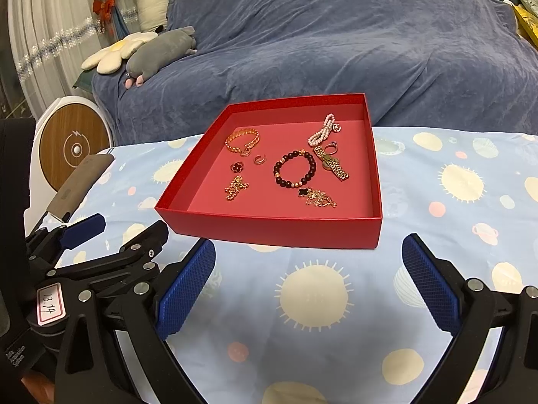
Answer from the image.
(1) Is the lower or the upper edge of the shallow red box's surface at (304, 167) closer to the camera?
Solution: Lower.
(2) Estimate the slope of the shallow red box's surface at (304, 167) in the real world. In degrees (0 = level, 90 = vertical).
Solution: 1°.
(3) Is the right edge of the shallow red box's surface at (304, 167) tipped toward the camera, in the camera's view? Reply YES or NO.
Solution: YES
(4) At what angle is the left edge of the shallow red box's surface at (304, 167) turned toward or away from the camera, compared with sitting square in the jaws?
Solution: Away by 8°.
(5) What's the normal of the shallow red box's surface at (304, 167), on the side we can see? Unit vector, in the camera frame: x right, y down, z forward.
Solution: x=-0.25, y=-0.63, z=-0.74
